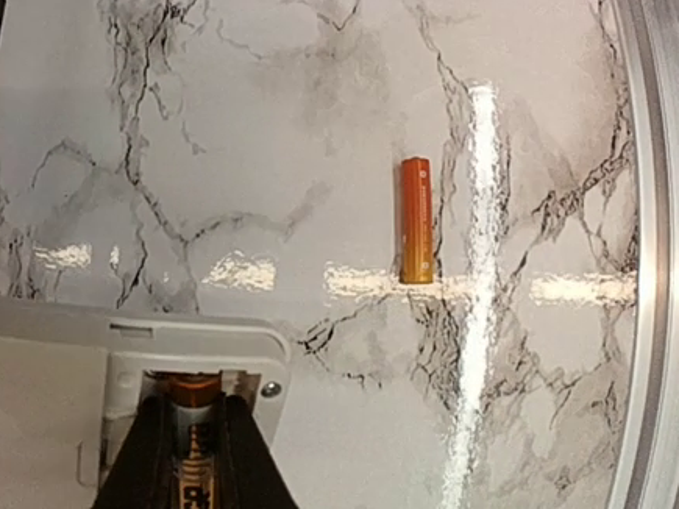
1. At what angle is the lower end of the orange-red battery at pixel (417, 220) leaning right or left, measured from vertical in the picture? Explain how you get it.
Ends: lower (418, 283); upper (413, 158)
Result: Right by 2 degrees
